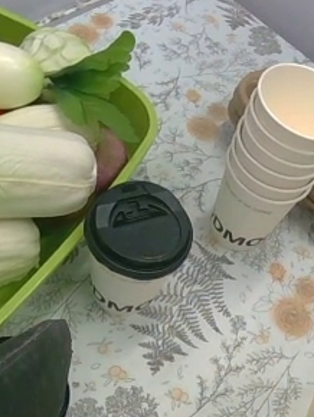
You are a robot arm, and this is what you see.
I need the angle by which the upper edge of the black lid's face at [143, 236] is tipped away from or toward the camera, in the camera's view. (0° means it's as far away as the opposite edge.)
away by 34°
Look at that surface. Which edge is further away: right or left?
right
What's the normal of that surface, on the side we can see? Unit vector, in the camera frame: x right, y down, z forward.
[0.21, -0.58, -0.78]
